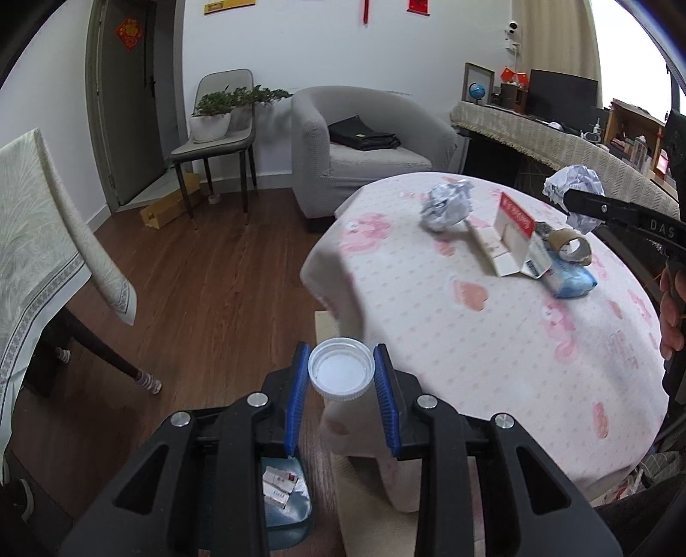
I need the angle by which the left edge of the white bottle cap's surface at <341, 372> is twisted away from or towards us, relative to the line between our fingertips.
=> 0°
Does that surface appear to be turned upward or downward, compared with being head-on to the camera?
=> up
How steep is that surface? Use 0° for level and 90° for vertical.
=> 2°
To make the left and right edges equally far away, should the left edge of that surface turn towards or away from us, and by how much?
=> turn it away from us by 1°
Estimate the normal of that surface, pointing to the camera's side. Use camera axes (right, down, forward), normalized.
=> [0.02, -0.74, -0.68]
